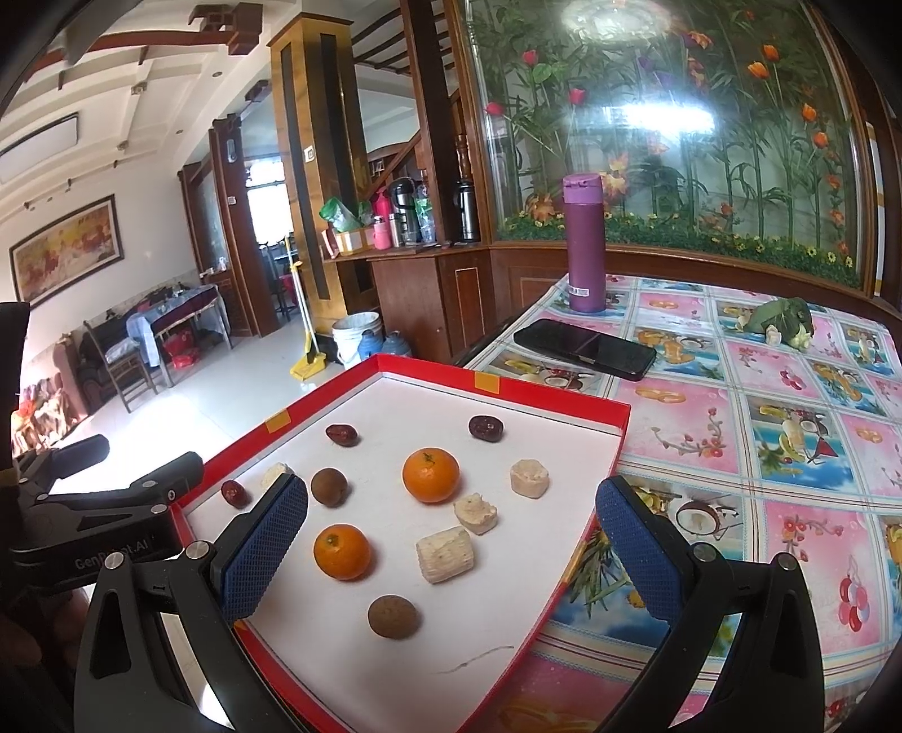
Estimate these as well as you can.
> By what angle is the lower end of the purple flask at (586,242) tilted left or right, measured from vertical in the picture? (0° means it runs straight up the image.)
right by 2°
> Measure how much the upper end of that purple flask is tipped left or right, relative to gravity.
0°
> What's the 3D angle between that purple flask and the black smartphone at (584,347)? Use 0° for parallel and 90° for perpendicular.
87°
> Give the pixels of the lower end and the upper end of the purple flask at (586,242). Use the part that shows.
(587,312) and (581,173)
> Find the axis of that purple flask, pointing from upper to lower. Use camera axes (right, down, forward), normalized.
(0.12, 0.89, 0.43)
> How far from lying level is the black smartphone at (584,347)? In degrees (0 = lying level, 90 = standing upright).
2°
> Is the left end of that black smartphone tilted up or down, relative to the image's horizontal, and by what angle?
up by 17°
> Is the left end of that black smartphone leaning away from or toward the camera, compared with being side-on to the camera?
away
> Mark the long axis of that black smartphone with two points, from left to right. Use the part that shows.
(515,327) and (652,368)
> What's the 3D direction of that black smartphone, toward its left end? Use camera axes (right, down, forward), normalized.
(-0.69, -0.28, 0.66)
